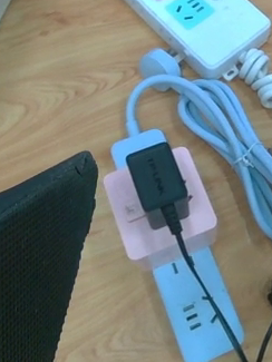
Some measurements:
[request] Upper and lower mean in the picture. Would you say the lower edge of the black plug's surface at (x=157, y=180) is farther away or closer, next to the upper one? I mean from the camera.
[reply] closer
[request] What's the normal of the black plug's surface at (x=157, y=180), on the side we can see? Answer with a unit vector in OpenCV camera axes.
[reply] x=-0.15, y=-0.26, z=-0.95
